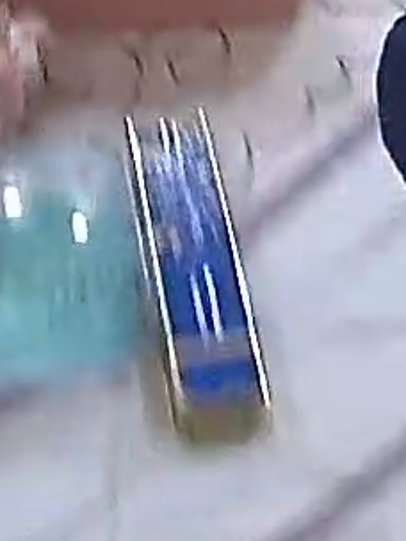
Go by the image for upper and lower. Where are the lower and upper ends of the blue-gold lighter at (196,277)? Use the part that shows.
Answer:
(227,441) and (161,111)
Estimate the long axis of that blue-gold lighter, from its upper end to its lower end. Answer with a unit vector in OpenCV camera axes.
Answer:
[0.20, 0.87, -0.45]
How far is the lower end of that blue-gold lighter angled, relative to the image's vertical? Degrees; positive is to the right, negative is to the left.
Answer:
11
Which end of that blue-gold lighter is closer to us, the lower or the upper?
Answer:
lower
